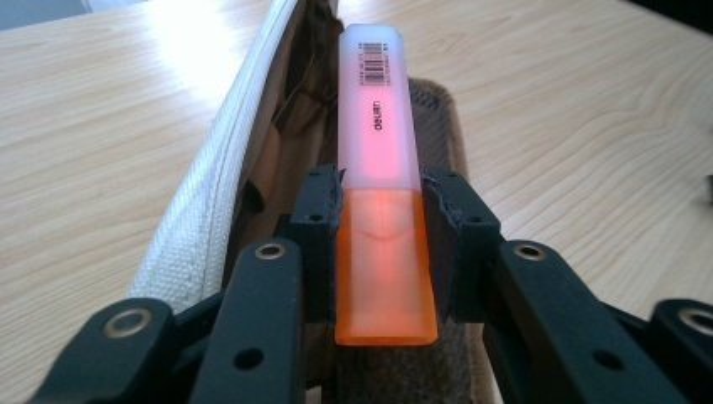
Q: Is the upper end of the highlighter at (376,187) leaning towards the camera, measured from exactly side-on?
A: Nope.
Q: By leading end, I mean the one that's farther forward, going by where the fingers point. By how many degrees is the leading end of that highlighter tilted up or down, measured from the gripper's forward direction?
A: 45° up.
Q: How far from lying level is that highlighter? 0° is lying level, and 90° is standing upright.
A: 11°.
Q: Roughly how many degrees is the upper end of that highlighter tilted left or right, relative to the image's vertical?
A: 1° left.
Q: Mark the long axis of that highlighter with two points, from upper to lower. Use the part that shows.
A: (372,24) and (379,345)
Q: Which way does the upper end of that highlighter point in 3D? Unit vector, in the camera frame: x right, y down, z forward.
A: x=0.01, y=-0.89, z=0.46
